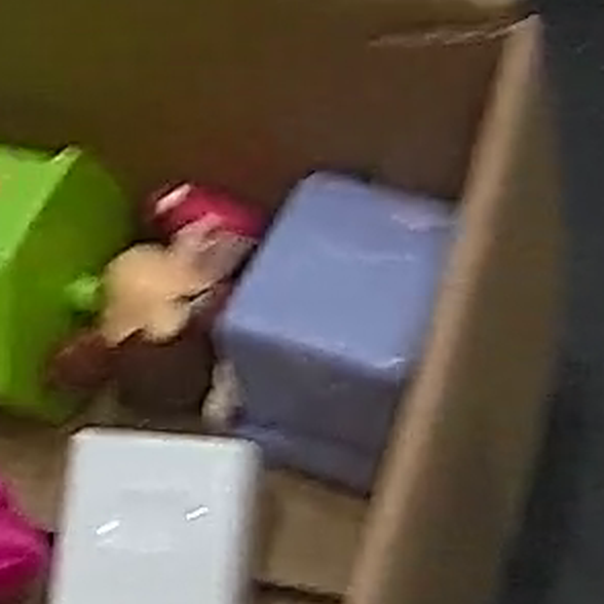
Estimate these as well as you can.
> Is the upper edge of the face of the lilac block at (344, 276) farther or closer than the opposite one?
Farther
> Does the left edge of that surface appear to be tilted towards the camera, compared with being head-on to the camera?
No
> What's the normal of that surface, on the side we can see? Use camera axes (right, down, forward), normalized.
(-0.16, -0.59, -0.79)
